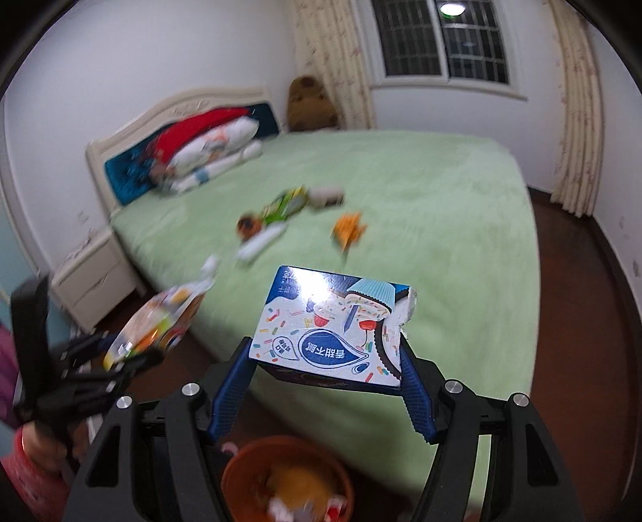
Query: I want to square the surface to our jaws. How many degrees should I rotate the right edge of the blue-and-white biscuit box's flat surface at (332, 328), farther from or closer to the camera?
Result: turn it farther from the camera by 3°
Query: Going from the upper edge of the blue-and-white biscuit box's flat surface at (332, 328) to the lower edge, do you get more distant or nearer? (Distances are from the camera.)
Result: nearer
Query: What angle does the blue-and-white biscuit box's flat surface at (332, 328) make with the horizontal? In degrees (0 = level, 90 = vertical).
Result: 14°
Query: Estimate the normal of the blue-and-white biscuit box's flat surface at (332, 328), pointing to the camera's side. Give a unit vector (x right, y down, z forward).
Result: [-0.06, -0.67, -0.74]
